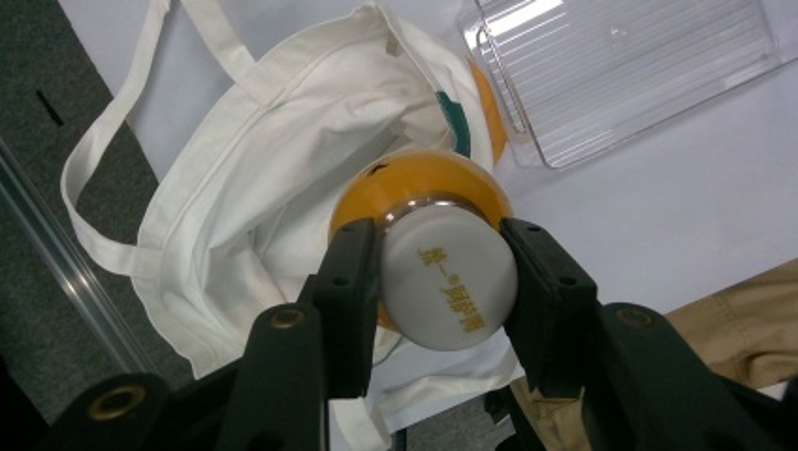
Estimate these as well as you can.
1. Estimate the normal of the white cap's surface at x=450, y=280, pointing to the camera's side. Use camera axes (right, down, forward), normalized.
(0.02, 0.20, -0.98)
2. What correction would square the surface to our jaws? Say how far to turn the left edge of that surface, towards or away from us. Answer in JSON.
{"turn": "away", "degrees": 1}
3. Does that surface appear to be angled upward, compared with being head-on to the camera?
Nope
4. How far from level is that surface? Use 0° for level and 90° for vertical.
3 degrees
